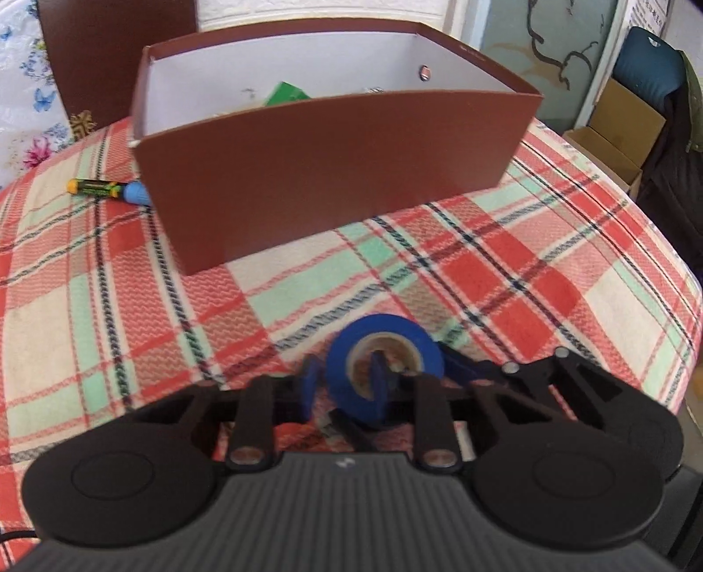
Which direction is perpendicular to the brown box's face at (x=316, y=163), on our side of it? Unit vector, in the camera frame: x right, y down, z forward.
(0.43, 0.81, -0.40)
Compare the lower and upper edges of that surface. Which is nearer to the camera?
upper
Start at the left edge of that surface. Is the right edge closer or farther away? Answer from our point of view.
farther away
